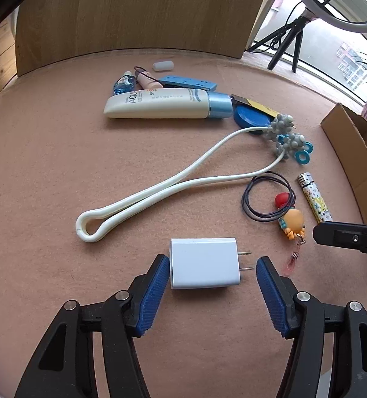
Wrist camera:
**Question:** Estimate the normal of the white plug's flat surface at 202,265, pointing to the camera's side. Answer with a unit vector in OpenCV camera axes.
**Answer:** x=0.12, y=-0.43, z=-0.90

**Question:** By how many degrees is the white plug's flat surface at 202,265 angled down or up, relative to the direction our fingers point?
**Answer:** 39 degrees up

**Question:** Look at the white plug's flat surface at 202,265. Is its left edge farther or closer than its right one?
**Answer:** Closer

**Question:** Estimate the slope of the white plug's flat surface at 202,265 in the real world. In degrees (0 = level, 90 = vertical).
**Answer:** 1 degree

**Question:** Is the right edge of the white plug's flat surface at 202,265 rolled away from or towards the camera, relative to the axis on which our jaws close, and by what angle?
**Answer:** 14 degrees away

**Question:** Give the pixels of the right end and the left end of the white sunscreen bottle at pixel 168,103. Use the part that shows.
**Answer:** 232,106 and 103,108

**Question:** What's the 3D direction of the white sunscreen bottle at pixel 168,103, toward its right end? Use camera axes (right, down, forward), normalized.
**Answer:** x=0.98, y=-0.08, z=0.15

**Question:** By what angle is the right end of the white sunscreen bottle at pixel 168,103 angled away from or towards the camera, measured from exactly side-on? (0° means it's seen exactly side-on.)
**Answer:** 5 degrees away

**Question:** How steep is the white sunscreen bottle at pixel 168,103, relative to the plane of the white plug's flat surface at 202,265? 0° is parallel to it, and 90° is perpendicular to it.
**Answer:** 1 degree

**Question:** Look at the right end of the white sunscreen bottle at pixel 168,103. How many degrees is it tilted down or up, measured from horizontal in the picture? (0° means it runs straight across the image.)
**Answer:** 1 degree up

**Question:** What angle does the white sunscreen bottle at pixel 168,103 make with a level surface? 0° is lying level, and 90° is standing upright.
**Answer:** 2 degrees

